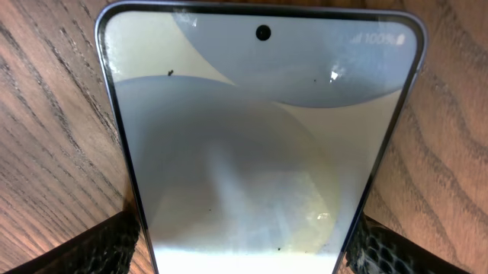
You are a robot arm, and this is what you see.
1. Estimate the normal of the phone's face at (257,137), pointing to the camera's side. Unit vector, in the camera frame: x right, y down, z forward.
[0.01, 0.50, -0.86]
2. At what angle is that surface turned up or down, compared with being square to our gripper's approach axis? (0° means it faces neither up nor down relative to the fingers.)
down by 4 degrees
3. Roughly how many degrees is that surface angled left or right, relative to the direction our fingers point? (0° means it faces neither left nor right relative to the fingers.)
right by 1 degree
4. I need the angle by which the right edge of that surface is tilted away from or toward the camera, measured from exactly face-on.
away from the camera by 3 degrees
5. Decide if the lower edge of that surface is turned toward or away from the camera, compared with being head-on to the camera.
away from the camera
